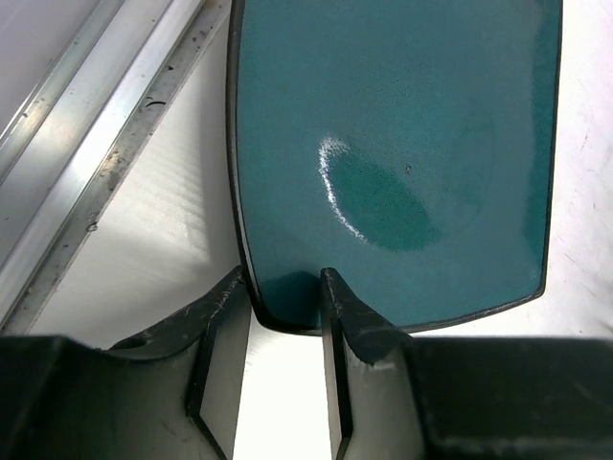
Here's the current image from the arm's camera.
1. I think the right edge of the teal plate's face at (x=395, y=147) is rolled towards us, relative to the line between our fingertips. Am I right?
No.
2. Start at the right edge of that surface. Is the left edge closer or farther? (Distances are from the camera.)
Closer.
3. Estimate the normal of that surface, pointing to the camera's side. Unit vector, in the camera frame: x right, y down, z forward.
(0.42, 0.04, -0.91)
